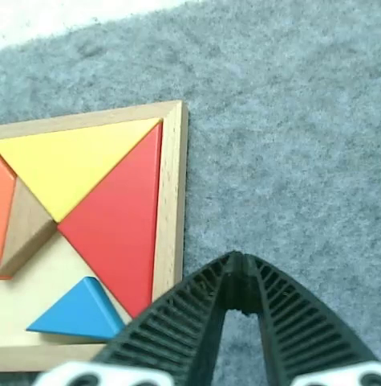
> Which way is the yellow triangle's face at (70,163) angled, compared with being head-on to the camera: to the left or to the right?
left
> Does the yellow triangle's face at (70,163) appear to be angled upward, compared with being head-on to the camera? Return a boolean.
true
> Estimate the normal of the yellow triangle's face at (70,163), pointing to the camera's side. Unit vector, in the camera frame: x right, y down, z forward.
(-0.37, -0.31, -0.88)
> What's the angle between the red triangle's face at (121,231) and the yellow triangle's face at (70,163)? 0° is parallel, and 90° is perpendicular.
1°
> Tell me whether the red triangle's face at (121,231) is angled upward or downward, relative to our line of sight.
up
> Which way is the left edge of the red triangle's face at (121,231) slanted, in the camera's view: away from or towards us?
away
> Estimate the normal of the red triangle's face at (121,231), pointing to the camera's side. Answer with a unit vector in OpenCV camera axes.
(-0.36, -0.30, -0.88)
